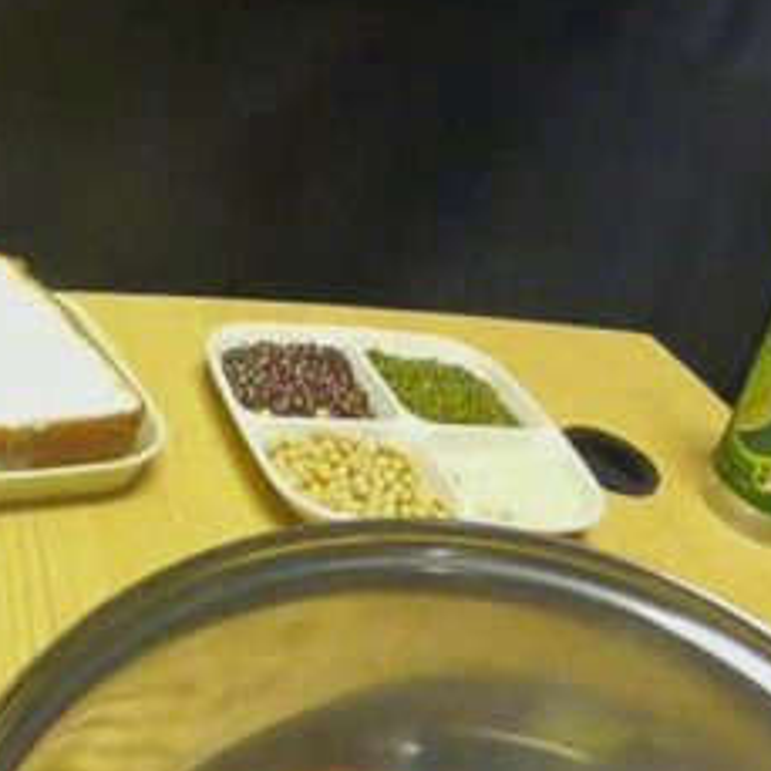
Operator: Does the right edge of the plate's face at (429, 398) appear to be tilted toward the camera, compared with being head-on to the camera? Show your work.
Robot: Normal (right, down, forward): x=0.29, y=-0.85, z=-0.44
Result: no
